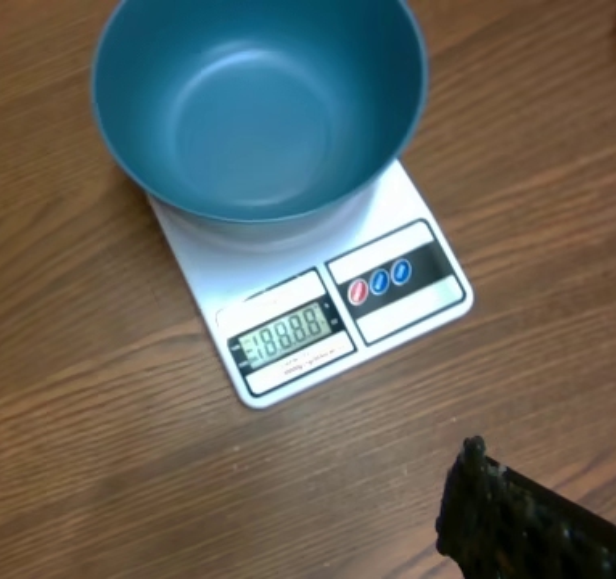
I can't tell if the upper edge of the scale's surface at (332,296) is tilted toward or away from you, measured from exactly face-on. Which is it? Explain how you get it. Normal (right, down, forward): (0.14, -0.15, -0.98)
Result: Away from me.
